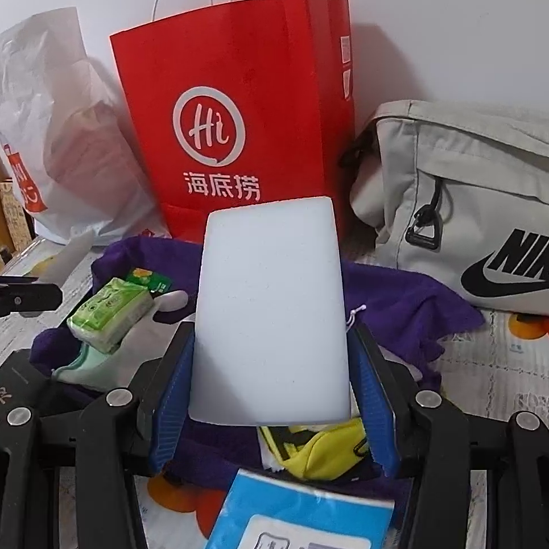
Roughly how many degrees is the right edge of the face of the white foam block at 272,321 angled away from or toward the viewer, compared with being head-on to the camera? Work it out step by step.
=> Normal (right, down, forward): (-0.16, -0.42, -0.89)
Result: 10 deg toward the viewer
